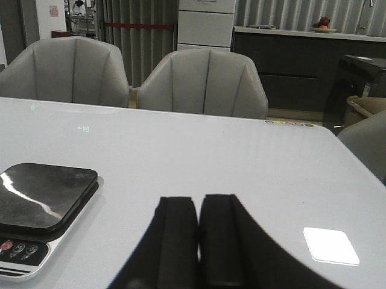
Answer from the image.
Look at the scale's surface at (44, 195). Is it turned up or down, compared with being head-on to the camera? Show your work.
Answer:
Normal (right, down, forward): x=0.07, y=-0.91, z=-0.40
Result: Up.
